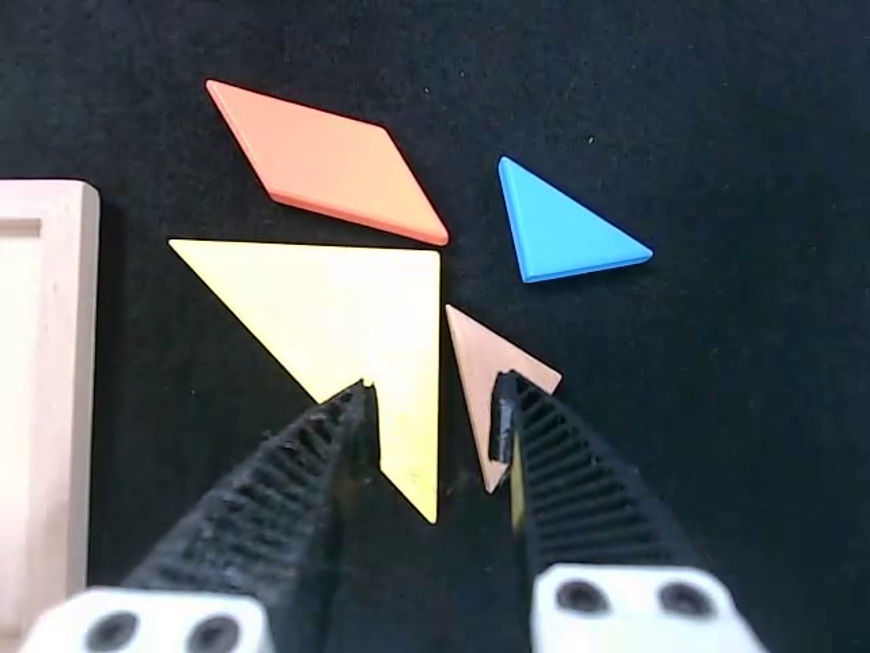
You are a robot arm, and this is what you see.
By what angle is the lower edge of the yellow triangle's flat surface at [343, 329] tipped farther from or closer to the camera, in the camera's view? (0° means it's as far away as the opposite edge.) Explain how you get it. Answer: Normal (right, down, forward): x=0.01, y=-0.08, z=-1.00
Result: 4 degrees closer
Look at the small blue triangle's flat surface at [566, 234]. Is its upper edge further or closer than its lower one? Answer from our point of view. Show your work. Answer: Normal (right, down, forward): x=0.05, y=-0.17, z=-0.98
Result: further
